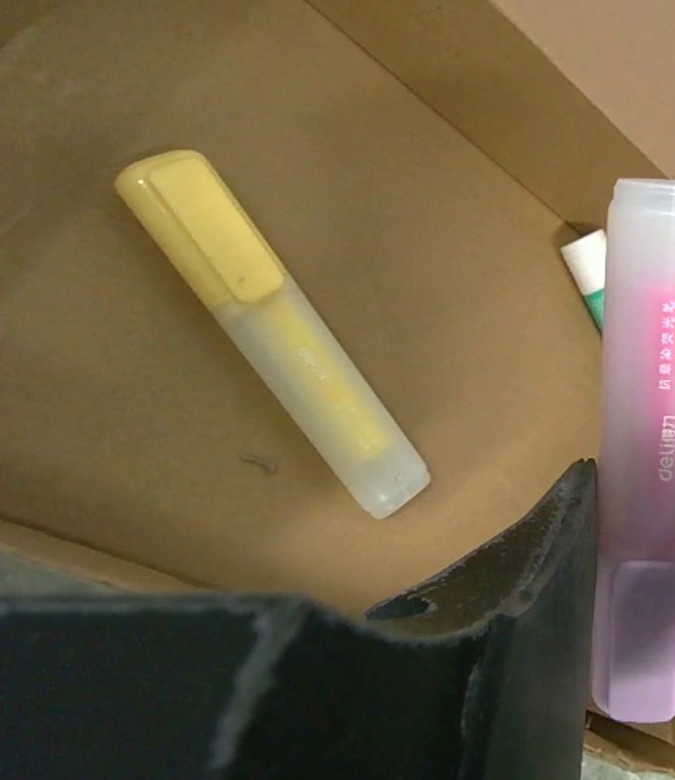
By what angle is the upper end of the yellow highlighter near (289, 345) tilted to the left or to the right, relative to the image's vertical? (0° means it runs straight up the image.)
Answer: Left by 36°
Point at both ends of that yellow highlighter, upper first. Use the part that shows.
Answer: (153, 156) and (404, 504)
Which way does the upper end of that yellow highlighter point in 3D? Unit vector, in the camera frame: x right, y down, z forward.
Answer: [-0.54, -0.84, -0.11]
